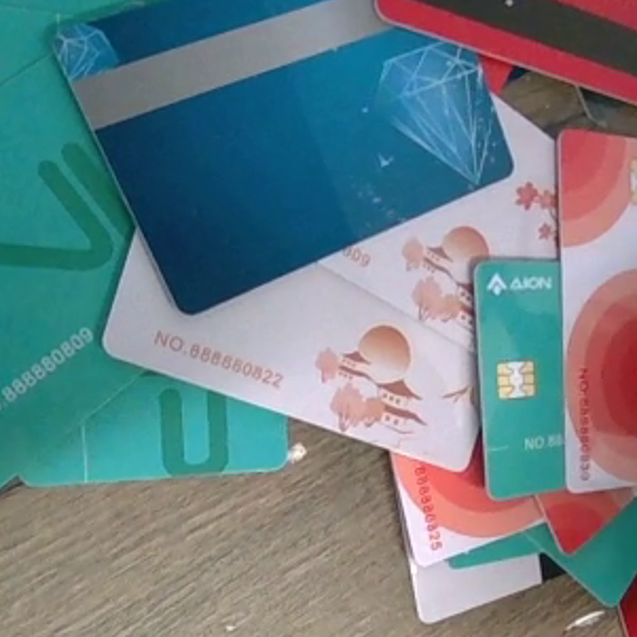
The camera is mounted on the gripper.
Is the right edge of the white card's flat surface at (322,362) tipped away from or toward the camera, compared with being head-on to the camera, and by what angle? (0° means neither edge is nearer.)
away by 22°
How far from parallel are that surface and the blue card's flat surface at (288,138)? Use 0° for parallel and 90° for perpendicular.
3°
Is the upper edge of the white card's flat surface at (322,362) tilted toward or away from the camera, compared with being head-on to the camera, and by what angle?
0°
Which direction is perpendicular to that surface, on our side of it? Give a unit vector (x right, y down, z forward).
[0.36, -0.05, -0.93]
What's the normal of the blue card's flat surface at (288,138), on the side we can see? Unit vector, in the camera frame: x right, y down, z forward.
[0.37, -0.10, -0.92]
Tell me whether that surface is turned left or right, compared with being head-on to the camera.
right
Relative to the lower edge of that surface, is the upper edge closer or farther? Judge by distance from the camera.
farther
